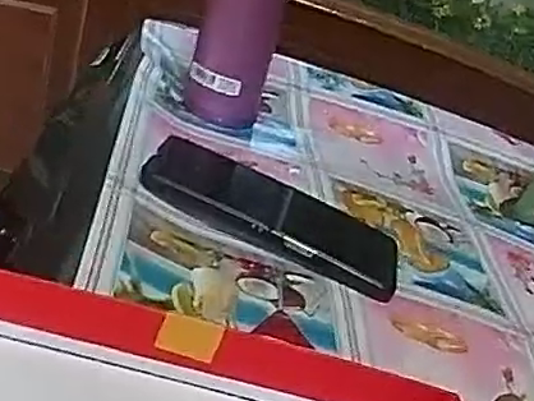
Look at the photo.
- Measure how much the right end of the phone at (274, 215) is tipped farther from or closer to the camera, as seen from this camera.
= 0°
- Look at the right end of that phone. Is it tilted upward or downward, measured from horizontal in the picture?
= Down
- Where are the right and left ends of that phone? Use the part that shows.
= (400, 278) and (144, 158)
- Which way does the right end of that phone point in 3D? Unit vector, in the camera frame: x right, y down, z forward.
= x=0.92, y=0.39, z=-0.01
